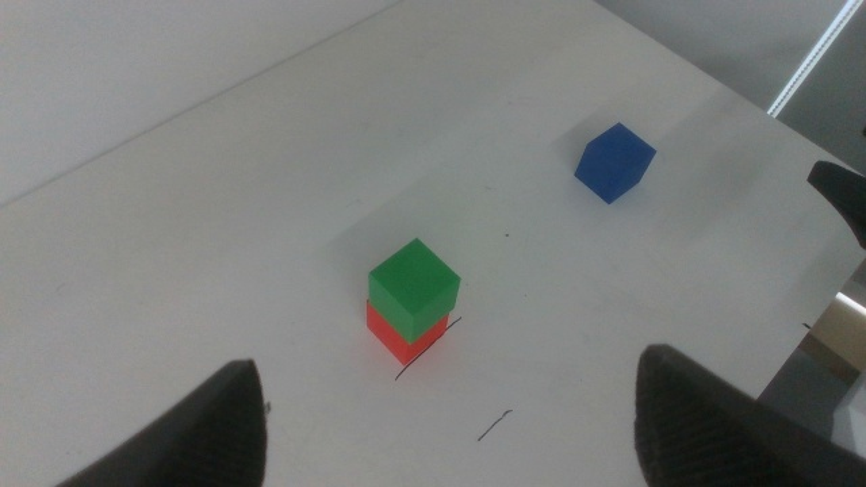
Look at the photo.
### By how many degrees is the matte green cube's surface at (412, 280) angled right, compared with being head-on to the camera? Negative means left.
2

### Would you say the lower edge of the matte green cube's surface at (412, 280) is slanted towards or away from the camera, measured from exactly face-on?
Towards the camera.

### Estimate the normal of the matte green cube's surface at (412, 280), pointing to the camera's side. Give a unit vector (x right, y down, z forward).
[0.06, -0.42, -0.91]

